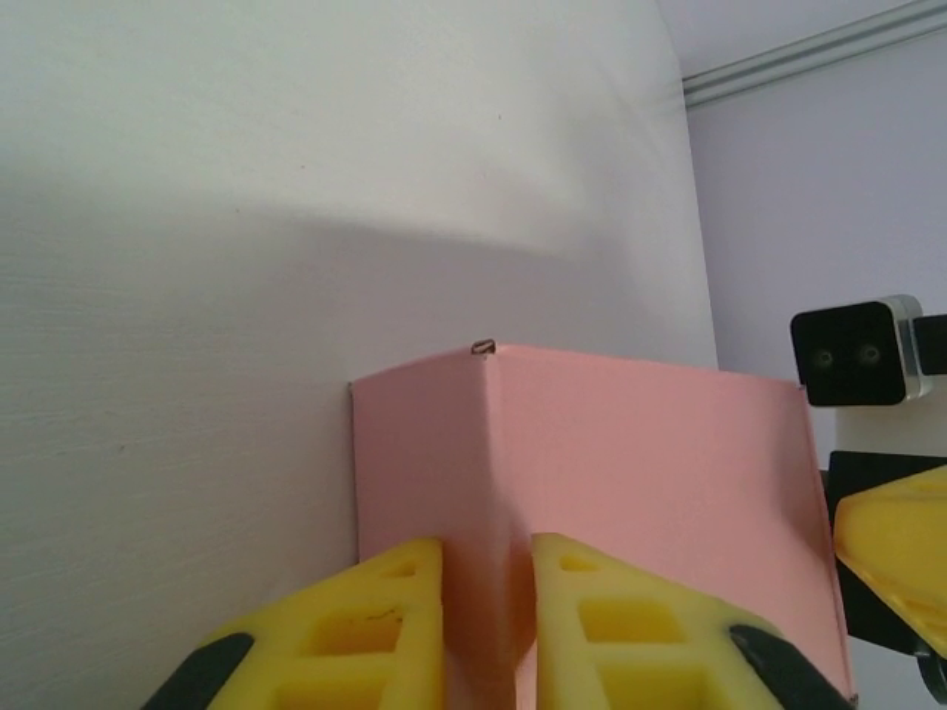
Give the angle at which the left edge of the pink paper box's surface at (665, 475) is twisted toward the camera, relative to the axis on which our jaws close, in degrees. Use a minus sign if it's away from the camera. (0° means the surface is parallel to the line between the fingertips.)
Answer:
44
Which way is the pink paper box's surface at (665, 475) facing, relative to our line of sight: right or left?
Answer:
Right
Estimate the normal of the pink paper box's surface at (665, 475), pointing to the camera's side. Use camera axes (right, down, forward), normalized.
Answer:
[0.69, -0.16, -0.70]
